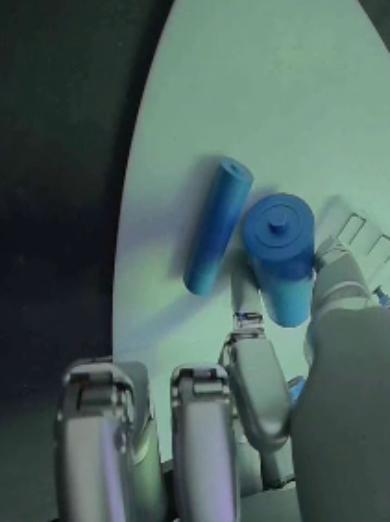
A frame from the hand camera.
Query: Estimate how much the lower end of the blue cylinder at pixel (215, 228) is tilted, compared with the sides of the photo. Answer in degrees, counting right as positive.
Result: -20
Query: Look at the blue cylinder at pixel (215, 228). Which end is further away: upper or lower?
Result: the lower end
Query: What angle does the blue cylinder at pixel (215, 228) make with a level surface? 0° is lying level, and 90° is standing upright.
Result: 0°
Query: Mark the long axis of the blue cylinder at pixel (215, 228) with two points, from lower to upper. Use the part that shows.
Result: (193, 292) and (240, 164)
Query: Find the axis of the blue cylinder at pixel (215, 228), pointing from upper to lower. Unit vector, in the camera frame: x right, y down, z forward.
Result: (-0.29, 0.76, 0.58)
